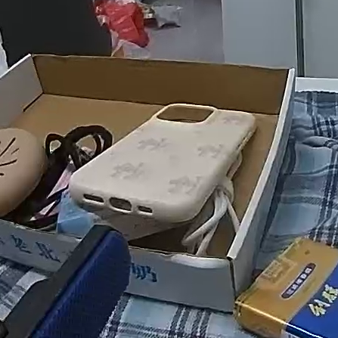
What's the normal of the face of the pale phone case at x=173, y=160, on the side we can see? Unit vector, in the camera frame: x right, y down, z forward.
(-0.02, -0.90, -0.43)

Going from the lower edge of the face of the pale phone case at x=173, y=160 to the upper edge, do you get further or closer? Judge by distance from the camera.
Further.

